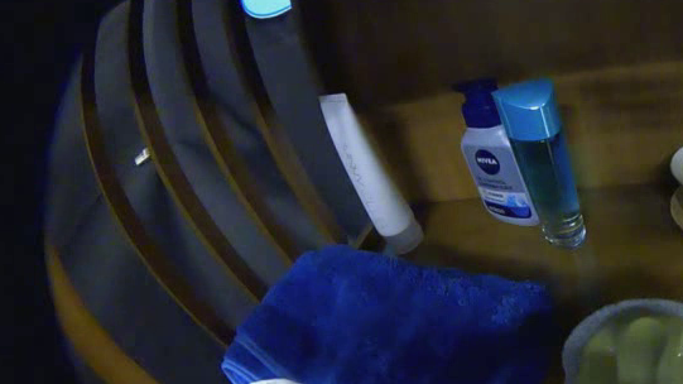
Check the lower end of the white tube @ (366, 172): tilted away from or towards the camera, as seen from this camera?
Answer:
Away
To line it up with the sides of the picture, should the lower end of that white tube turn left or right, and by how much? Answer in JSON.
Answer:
{"turn": "left", "degrees": 28}
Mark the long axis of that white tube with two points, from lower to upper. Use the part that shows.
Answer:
(412, 249) and (328, 92)
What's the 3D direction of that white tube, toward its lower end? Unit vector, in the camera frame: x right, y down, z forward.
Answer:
x=0.49, y=0.81, z=0.33
